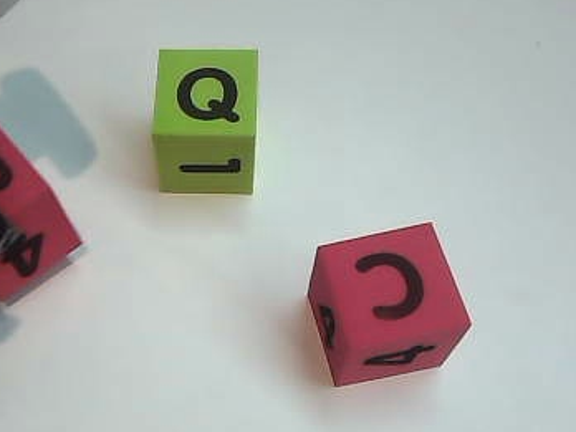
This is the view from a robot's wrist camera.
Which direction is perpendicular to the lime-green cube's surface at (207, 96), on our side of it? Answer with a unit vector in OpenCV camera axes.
(0.07, -0.51, -0.86)
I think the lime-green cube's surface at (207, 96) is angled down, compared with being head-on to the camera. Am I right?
No
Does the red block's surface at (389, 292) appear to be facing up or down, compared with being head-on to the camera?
Up
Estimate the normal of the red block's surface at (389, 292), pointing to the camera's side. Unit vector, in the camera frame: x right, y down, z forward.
(0.05, -0.51, -0.86)
